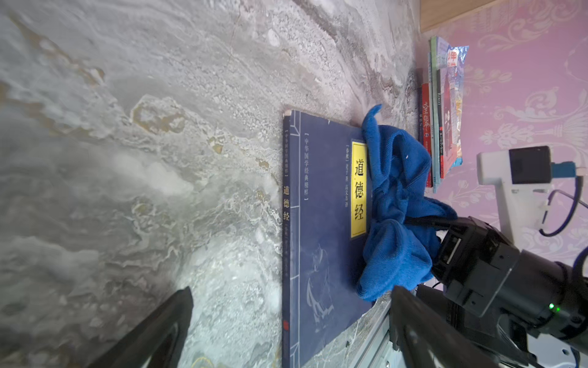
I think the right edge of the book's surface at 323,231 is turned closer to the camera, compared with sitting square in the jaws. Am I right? Nope
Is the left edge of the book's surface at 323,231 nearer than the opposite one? Yep
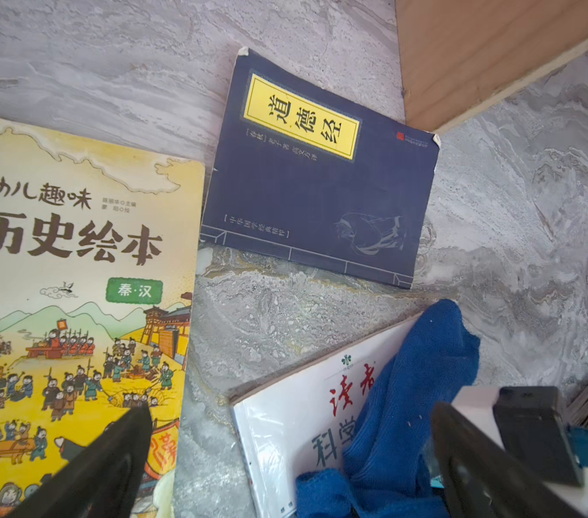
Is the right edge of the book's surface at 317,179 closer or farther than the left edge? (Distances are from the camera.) Farther
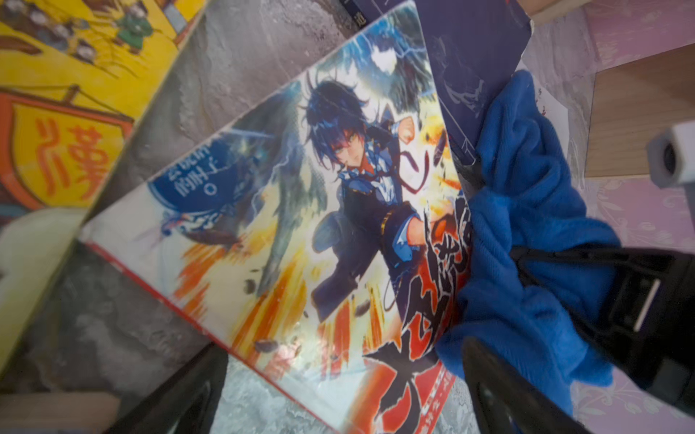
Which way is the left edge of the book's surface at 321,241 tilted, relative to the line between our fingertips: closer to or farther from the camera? Closer
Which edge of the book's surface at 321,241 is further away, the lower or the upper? Lower
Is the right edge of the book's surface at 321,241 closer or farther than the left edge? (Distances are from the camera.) Farther
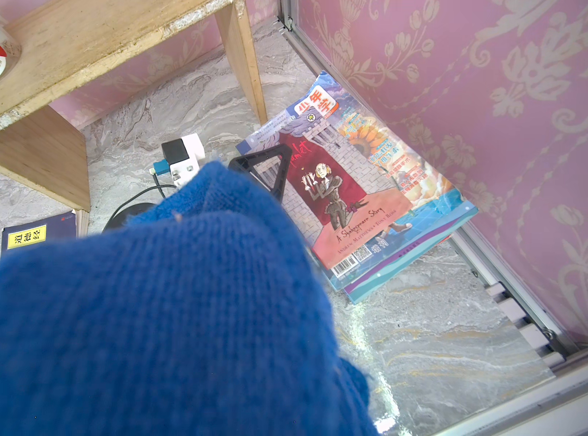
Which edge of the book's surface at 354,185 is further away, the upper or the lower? Upper
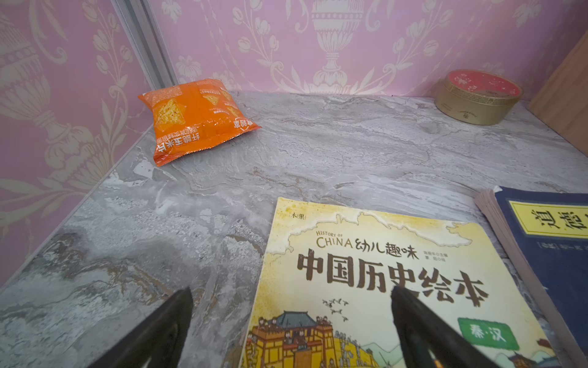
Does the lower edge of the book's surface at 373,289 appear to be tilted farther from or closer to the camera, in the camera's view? Closer
